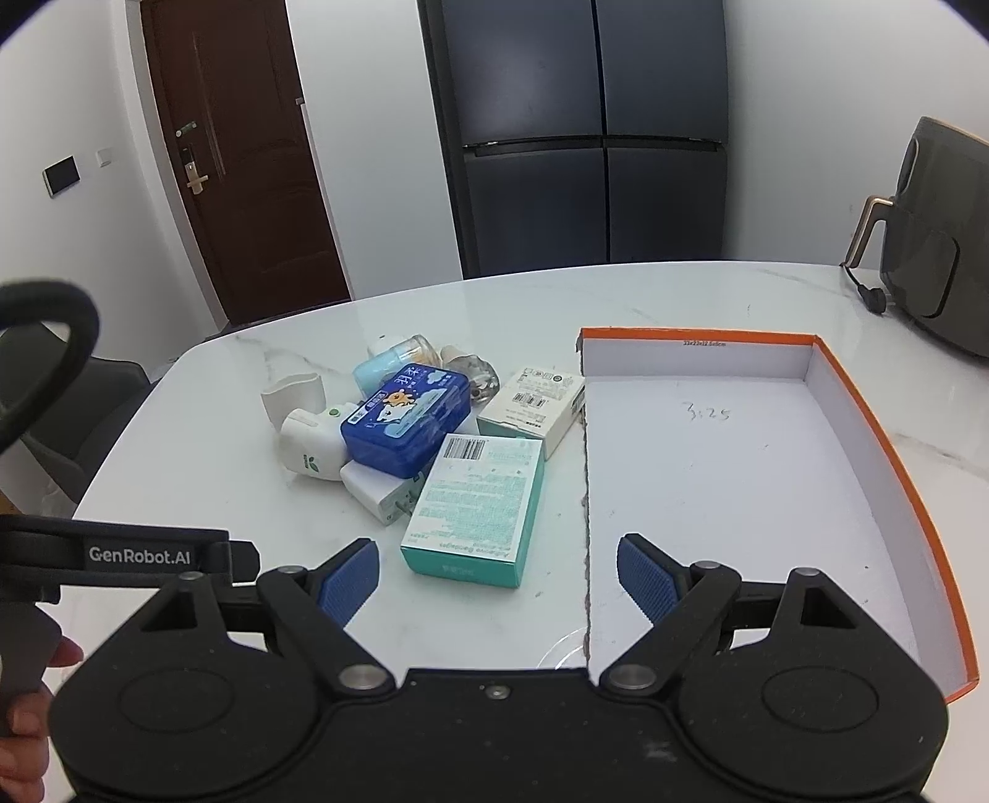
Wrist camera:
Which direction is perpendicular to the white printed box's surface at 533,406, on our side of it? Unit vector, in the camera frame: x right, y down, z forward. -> x=-0.13, y=-0.77, z=-0.63
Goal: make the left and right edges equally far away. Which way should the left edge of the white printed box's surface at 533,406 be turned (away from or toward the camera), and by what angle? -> turn it toward the camera by 6 degrees
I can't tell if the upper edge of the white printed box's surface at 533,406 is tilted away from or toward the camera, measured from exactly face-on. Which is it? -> away
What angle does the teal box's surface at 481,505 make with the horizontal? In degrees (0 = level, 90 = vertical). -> 0 degrees
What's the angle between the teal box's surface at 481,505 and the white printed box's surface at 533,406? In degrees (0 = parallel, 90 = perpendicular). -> 1 degree
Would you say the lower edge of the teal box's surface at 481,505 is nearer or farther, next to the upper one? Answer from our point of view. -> nearer
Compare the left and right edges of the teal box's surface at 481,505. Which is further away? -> left
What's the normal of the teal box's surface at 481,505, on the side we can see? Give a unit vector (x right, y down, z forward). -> x=-0.12, y=-0.77, z=-0.62
